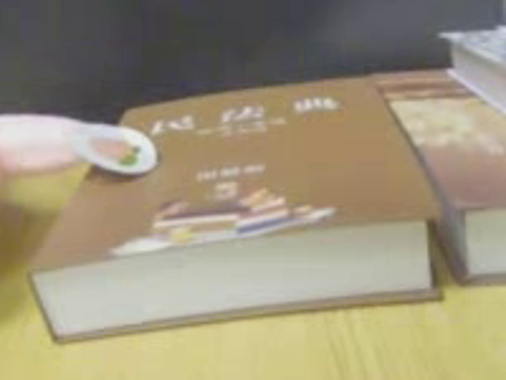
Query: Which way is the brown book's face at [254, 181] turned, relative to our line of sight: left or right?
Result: left
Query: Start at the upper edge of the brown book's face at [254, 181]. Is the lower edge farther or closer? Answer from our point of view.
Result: closer
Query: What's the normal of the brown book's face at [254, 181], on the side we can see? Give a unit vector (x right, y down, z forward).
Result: [-0.18, -0.92, -0.36]
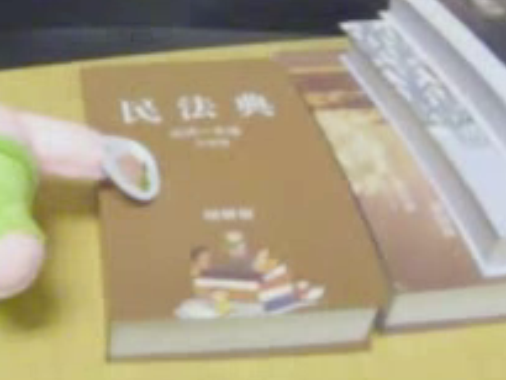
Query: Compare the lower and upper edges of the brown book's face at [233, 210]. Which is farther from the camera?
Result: upper
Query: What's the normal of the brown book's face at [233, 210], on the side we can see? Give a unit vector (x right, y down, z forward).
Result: [0.11, -0.76, -0.64]
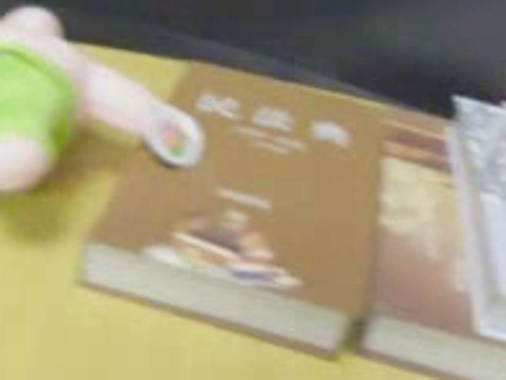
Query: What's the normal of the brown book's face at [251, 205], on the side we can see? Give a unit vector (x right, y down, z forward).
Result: [0.20, -0.79, -0.57]
